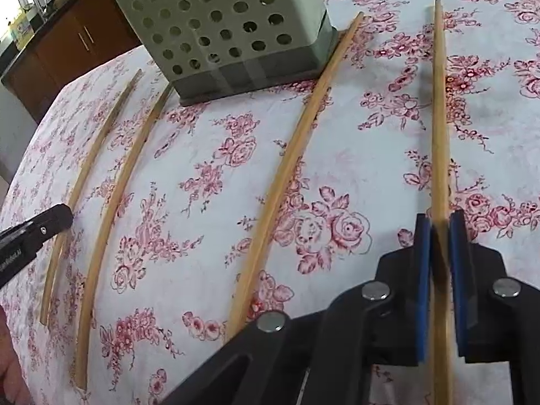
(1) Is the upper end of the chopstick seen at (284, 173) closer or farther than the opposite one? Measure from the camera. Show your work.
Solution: Ends: upper (360, 12); lower (232, 342)
Axis, lower to upper (right, down, forward): (0.35, -0.87, 0.36)
Result: farther
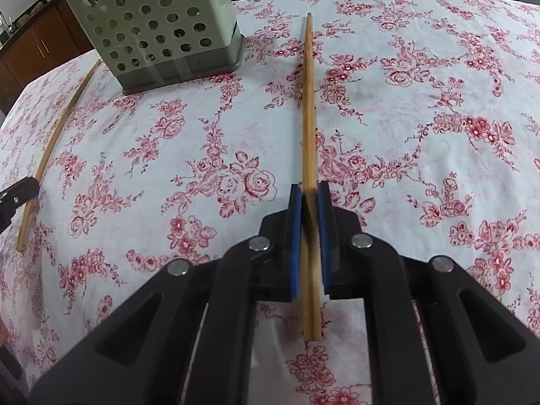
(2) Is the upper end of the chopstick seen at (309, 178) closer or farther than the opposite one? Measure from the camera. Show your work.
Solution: Ends: upper (307, 13); lower (312, 341)
Axis, lower to upper (right, down, forward): (0.06, -0.92, 0.38)
Result: farther
